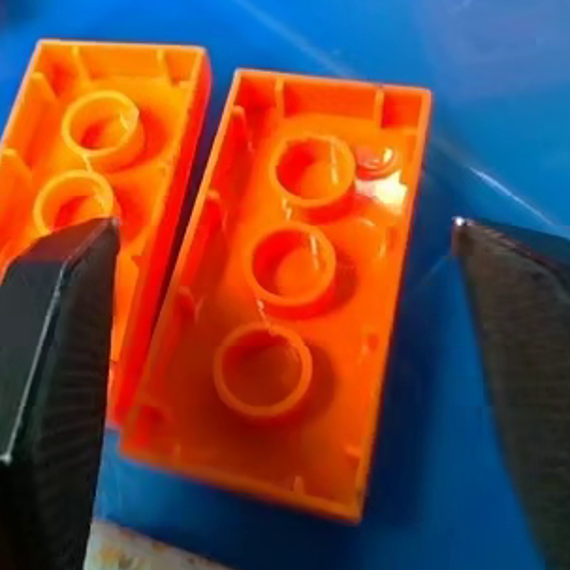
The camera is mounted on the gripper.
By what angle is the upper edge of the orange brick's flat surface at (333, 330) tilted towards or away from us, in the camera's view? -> 19° away from us
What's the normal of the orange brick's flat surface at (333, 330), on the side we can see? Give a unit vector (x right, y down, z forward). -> (-0.11, -0.39, -0.92)
